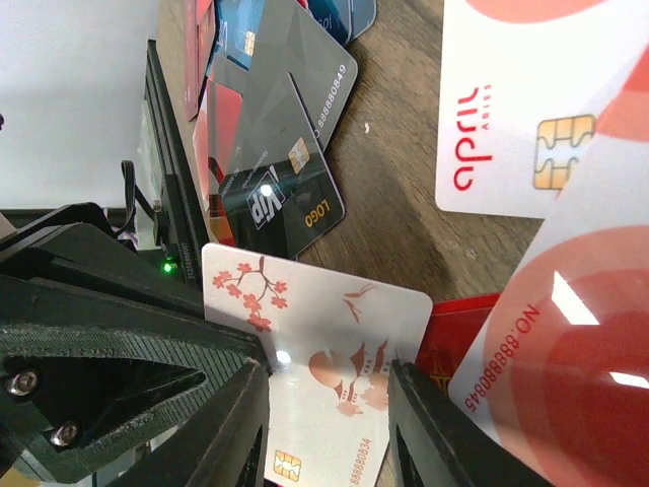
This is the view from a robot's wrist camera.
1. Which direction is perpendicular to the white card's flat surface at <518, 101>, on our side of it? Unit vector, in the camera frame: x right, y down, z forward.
x=-0.86, y=0.05, z=-0.50
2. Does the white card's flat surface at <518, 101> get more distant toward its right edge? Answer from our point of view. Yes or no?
no
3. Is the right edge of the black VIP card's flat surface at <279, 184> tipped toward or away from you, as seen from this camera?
toward
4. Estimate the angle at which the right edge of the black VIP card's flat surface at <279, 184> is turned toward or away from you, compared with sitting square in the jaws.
54 deg toward
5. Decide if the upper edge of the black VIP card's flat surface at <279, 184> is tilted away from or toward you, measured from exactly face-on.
toward
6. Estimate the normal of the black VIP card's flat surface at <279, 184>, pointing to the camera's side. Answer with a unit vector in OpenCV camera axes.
x=-0.81, y=0.18, z=-0.56
